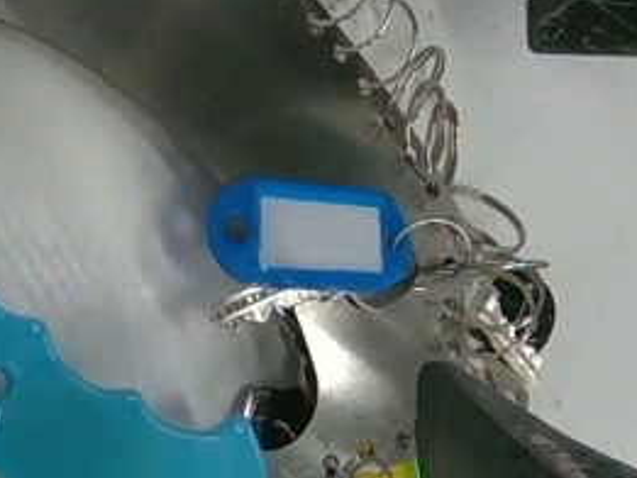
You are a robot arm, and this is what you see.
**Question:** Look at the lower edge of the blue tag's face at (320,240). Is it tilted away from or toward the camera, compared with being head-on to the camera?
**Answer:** Toward

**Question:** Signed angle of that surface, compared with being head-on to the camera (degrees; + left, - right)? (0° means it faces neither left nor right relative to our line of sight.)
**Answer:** -34

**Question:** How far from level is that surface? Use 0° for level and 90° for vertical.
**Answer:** 10°

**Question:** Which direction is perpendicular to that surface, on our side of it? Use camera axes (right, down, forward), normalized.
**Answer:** (0.55, -0.19, -0.82)

